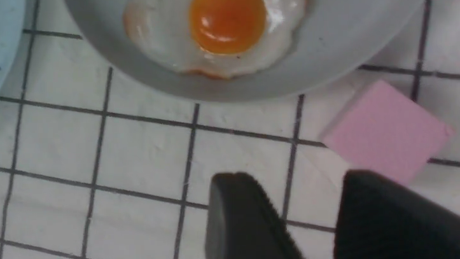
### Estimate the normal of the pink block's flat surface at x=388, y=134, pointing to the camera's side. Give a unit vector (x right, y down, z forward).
(-0.06, 0.03, -1.00)

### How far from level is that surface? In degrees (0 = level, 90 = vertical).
1 degree

